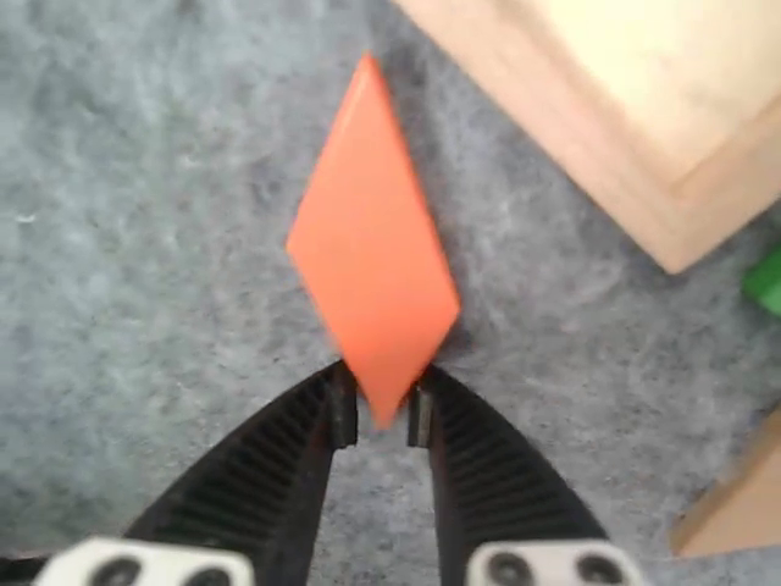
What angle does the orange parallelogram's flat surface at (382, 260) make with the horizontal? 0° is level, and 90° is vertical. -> 3°
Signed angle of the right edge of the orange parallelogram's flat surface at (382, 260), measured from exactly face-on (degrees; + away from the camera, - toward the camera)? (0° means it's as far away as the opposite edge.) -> -6
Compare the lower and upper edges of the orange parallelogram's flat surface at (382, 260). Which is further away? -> lower
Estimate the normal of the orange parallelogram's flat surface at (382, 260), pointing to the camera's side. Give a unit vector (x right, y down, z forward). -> x=-0.09, y=0.50, z=-0.86
